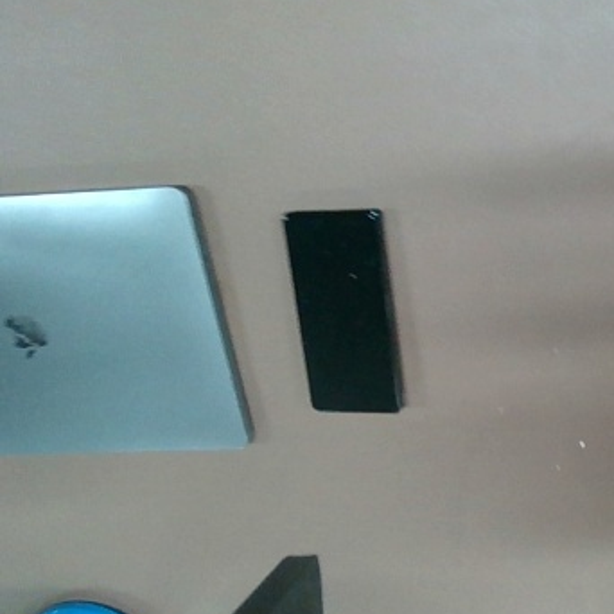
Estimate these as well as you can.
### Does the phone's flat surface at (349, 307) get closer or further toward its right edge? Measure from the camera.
closer

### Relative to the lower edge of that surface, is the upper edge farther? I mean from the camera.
nope

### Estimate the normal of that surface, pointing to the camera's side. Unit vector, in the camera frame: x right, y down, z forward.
[-0.43, 0.31, -0.85]

